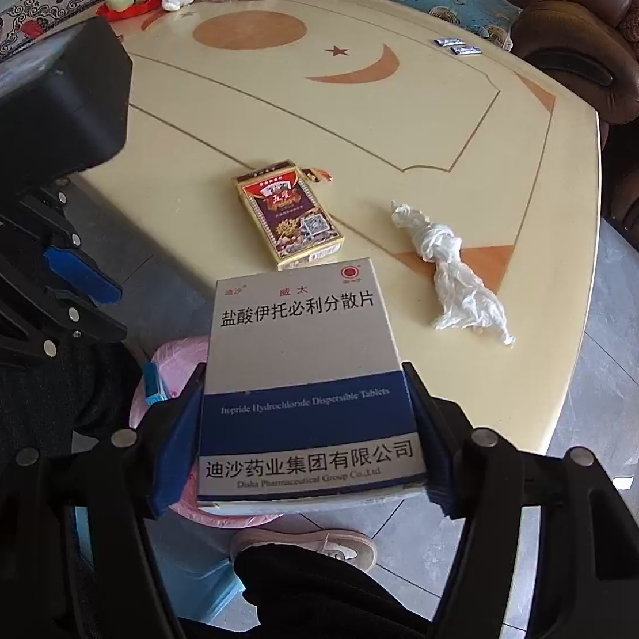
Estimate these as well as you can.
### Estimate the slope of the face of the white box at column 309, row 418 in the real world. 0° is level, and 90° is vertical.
20 degrees

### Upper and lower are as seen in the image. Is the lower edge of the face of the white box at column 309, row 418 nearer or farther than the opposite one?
nearer

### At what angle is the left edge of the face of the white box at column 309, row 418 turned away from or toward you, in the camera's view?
4 degrees away

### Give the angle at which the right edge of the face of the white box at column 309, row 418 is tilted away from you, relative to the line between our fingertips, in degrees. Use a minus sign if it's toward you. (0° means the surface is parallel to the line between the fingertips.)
-5

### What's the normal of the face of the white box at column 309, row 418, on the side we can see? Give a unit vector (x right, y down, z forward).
(-0.05, -0.63, -0.78)

